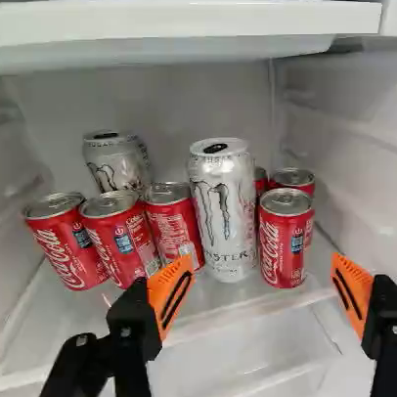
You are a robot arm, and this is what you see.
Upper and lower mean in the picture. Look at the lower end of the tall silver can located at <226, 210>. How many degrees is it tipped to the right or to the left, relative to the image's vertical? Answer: To the right by 6°
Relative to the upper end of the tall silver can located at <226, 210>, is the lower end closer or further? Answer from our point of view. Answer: Further
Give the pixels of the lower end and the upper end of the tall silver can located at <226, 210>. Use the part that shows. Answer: <233, 281> and <218, 138>
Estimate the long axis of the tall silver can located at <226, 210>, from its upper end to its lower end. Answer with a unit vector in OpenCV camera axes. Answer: x=0.13, y=0.91, z=0.39
